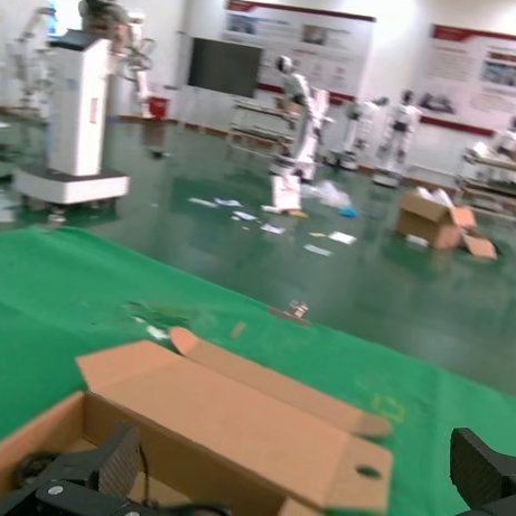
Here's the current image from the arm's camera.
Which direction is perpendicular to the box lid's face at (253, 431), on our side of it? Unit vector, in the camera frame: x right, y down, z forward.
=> [0.30, -0.95, -0.07]
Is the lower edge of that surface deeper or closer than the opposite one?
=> Closer.
